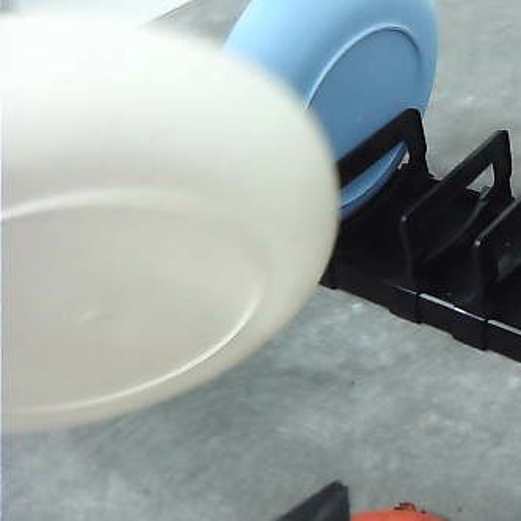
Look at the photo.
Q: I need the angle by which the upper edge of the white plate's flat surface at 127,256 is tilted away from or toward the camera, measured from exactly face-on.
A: Toward by 28 degrees
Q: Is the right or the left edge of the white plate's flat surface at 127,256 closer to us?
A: Left
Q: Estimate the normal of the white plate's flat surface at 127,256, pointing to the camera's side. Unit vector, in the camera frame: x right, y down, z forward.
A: x=0.34, y=0.46, z=-0.82
